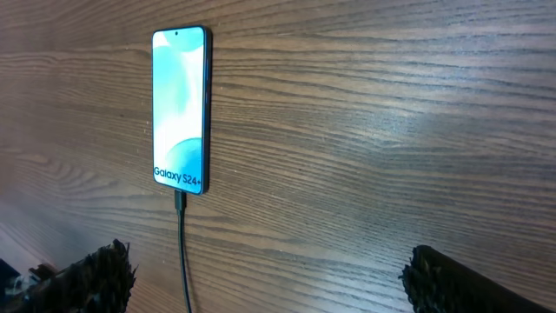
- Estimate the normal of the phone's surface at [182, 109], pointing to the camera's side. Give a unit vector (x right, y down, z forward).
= (-0.49, 0.12, -0.87)
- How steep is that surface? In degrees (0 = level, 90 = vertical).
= 0°
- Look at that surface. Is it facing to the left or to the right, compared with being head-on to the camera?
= Left
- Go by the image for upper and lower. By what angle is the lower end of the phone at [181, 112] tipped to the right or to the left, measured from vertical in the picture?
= Left by 2°
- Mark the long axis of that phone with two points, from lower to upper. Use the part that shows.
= [179, 194] and [184, 23]
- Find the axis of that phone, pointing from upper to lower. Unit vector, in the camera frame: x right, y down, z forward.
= (-0.09, 0.98, 0.19)
